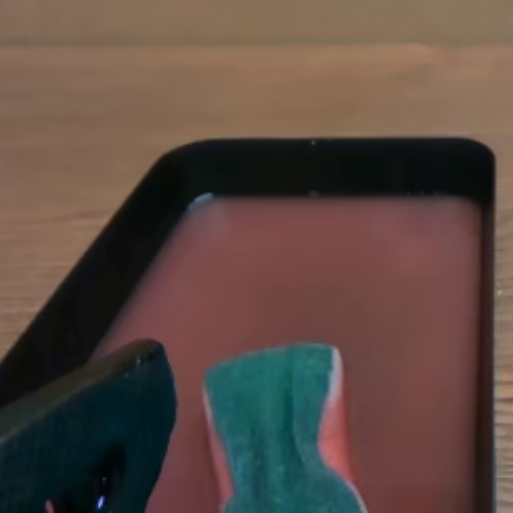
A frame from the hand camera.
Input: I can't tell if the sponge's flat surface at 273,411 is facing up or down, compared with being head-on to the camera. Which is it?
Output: up
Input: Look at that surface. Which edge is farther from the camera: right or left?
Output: left
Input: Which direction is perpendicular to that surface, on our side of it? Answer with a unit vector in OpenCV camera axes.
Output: x=-0.24, y=-0.66, z=-0.71
